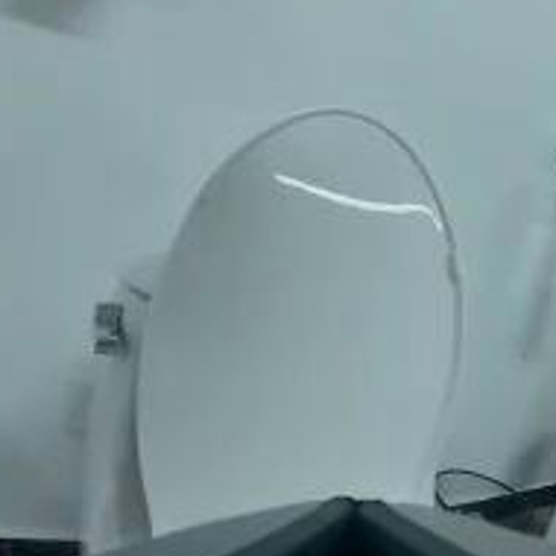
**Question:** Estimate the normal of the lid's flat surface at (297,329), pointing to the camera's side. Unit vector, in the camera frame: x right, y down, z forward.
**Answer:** [0.41, 0.04, -0.91]

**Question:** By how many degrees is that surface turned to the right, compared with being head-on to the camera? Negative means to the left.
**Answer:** 27

